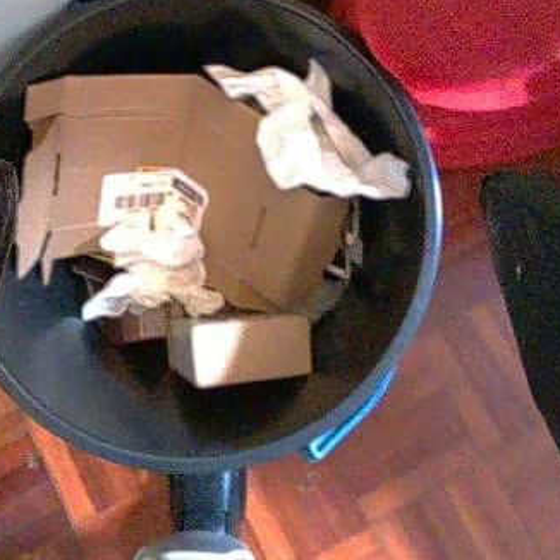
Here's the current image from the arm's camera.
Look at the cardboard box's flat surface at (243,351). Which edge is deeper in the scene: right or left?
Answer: right
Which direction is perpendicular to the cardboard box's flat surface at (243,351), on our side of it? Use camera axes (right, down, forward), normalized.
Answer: [0.24, -0.17, -0.95]
